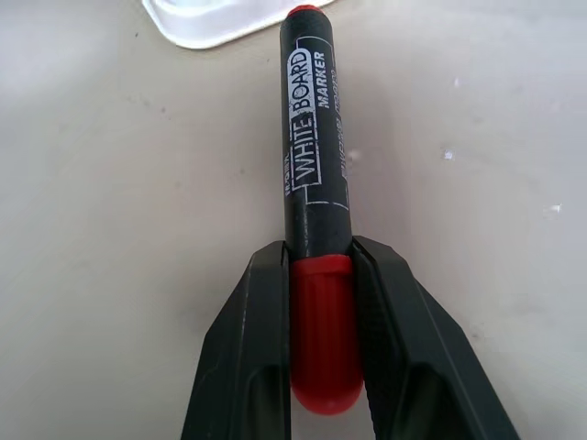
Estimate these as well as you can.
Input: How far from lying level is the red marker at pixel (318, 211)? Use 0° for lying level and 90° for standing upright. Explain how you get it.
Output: Ends: upper (307, 5); lower (328, 413)
Axis, lower to upper (right, down, forward): x=-0.02, y=-0.93, z=0.36
Up: x=-0.03, y=-0.44, z=-0.90
Result: 5°
